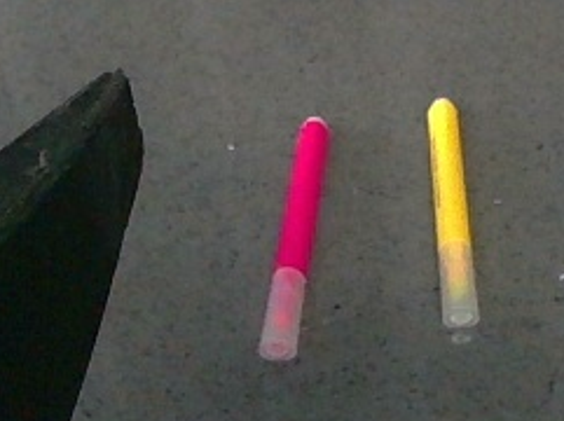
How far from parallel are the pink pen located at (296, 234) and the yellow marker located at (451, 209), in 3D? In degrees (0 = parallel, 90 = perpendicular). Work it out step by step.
Ends: upper (318, 117); lower (274, 360)
Axis, lower to upper (right, down, forward): (0.14, -0.77, 0.62)
Other ends: upper (441, 99); lower (461, 328)
Other axis, lower to upper: (0.07, -0.75, 0.65)
Result: 5 degrees
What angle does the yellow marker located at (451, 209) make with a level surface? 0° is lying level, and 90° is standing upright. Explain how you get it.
Ends: upper (441, 99); lower (461, 328)
Axis, lower to upper (right, down, forward): (0.07, -0.75, 0.65)
Up: (-0.11, -0.68, -0.73)
Result: 2 degrees
